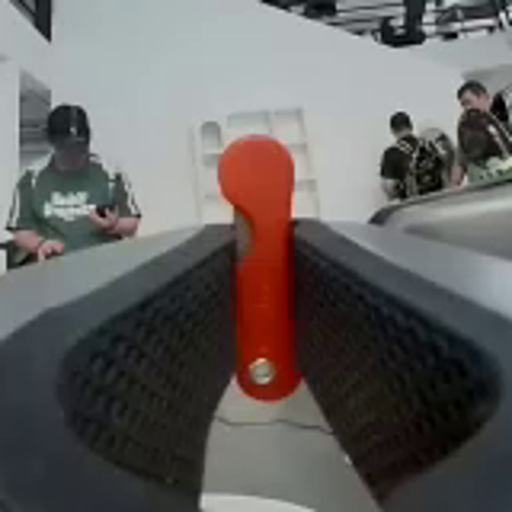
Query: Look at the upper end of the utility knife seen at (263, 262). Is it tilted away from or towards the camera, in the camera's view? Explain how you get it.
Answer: Ends: upper (262, 135); lower (265, 399)
Axis, lower to upper (right, down, forward): [-0.01, -0.92, -0.39]
Result: Towards the camera
